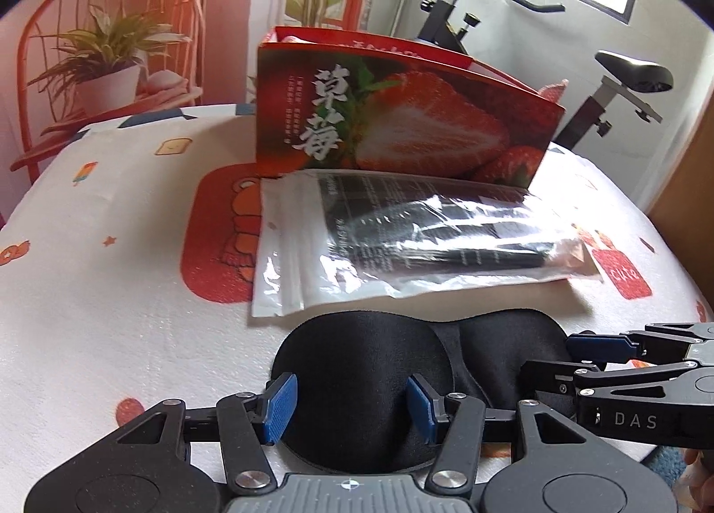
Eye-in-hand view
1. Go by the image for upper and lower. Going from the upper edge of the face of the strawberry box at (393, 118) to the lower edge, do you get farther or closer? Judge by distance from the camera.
Farther.
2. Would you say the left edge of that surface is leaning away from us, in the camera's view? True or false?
False.
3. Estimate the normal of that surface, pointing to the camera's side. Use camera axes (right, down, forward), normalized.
(0.16, 0.69, -0.71)
